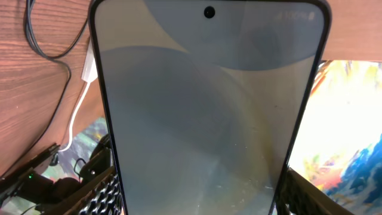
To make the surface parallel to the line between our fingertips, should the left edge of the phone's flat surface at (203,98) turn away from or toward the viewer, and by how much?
turn it 3 deg toward the viewer
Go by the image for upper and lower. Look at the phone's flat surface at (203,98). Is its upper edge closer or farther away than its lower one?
closer
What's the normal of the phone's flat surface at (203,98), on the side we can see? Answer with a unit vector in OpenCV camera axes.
[-0.06, 0.41, -0.91]
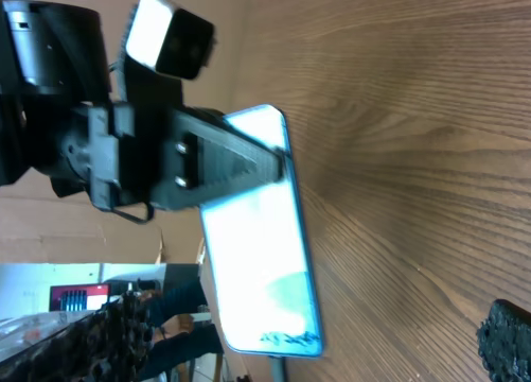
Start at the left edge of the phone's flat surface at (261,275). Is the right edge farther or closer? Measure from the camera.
closer
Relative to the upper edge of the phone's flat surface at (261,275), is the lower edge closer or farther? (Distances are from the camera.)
farther
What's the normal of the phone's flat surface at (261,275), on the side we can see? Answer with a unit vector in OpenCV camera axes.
[-0.60, 0.09, -0.80]
